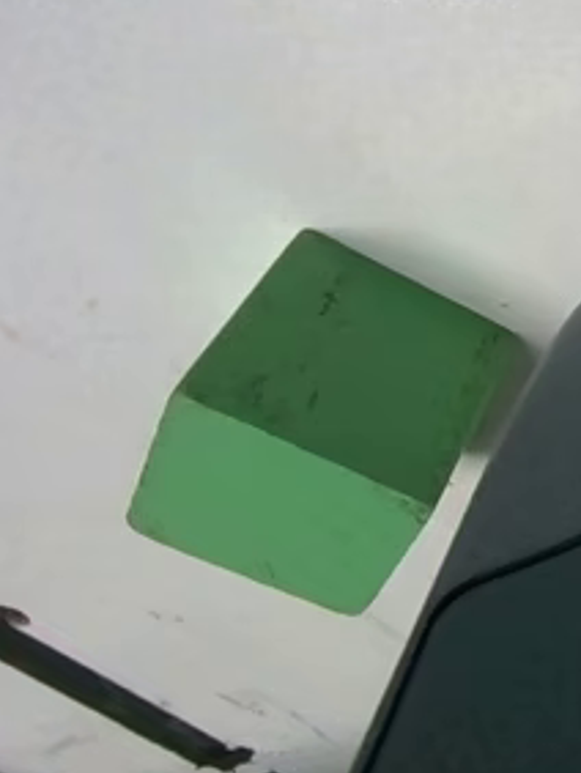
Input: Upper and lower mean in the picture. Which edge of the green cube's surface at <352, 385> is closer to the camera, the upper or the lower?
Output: Lower.
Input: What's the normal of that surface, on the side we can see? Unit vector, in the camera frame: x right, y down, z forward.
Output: x=0.22, y=-0.52, z=-0.83
